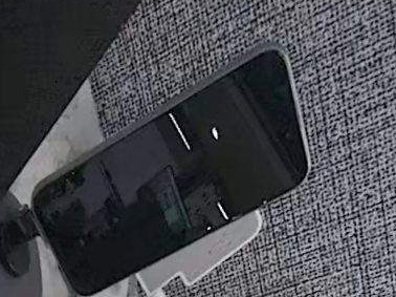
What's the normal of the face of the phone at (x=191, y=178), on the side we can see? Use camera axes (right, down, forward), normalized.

x=0.08, y=0.35, z=-0.93

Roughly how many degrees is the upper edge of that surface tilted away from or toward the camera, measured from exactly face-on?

22° toward

